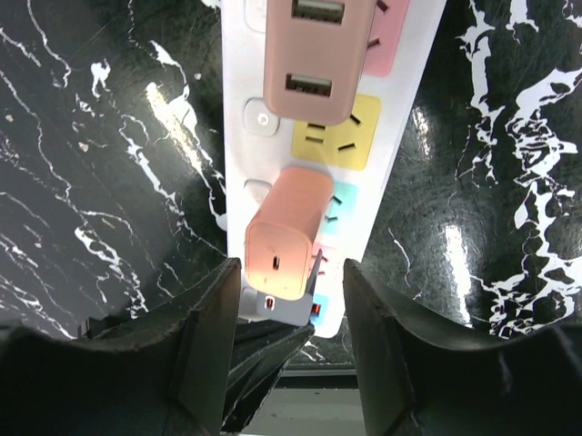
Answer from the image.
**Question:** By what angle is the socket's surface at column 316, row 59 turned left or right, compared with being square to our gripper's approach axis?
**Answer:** 11 degrees left

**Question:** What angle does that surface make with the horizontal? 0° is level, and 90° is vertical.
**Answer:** 1 degree

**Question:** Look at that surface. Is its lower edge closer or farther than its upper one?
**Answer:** farther

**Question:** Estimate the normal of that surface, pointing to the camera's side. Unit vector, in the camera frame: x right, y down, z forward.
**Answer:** [-0.19, 0.62, -0.76]

